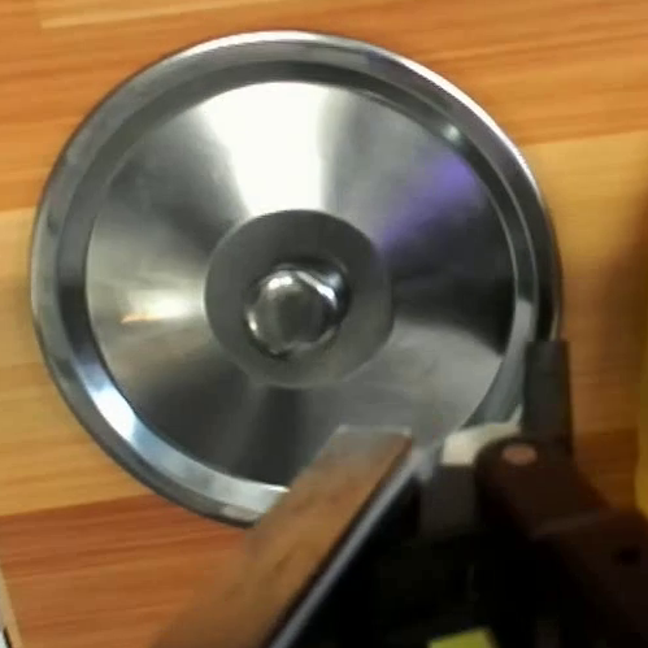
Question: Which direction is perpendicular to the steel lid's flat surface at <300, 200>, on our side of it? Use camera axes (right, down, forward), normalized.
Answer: (-0.18, 0.26, -0.95)

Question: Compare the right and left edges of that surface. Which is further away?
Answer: the left edge

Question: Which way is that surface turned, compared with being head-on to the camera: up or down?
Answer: down

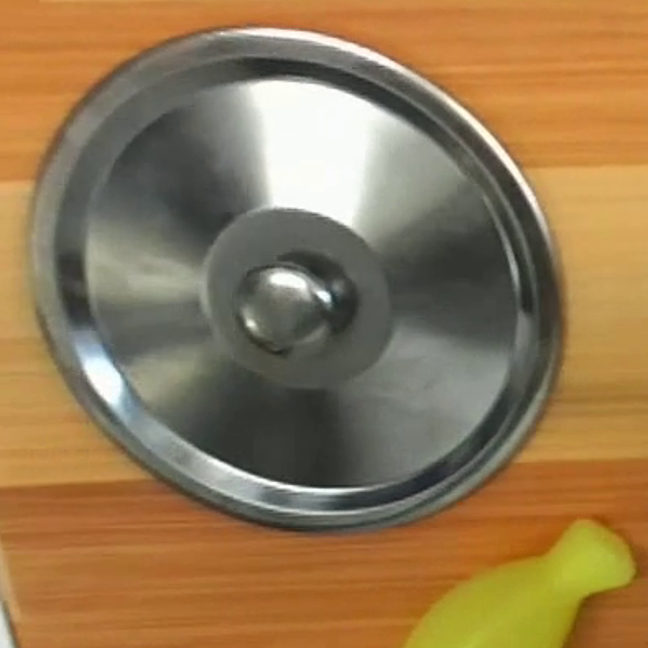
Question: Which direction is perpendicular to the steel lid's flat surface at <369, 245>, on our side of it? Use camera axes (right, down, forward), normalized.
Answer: (-0.31, 0.21, -0.93)

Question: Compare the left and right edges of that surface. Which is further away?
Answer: the left edge

